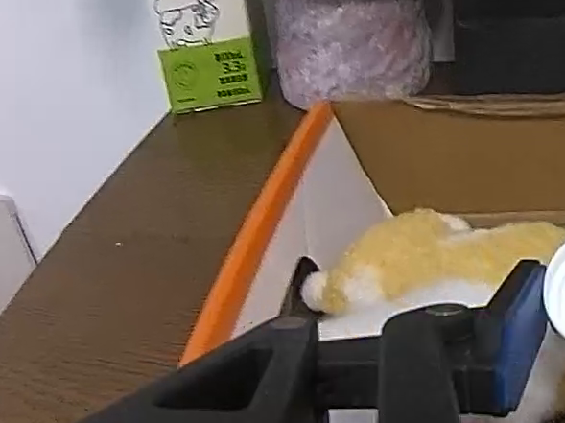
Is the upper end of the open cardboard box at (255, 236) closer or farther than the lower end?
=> Farther.
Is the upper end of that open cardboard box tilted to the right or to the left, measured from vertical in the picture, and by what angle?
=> To the right by 26 degrees.
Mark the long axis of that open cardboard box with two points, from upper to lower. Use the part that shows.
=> (324, 102) and (194, 372)
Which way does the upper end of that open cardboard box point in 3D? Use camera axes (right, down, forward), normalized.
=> (0.29, -0.57, 0.77)
